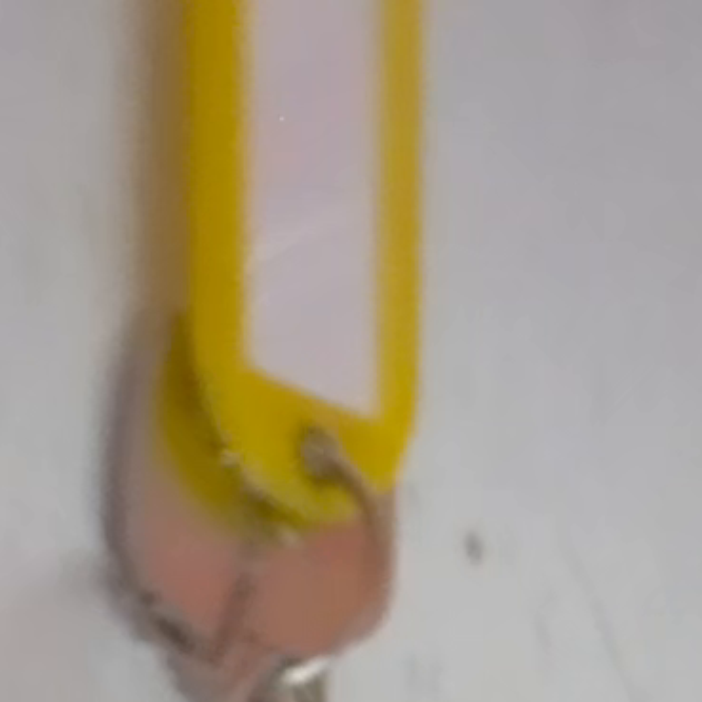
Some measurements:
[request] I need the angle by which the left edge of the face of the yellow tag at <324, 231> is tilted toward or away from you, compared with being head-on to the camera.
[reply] toward me by 38°
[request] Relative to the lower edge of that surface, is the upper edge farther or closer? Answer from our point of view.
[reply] farther
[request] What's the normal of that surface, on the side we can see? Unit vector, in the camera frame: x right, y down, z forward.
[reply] x=0.60, y=-0.31, z=-0.74
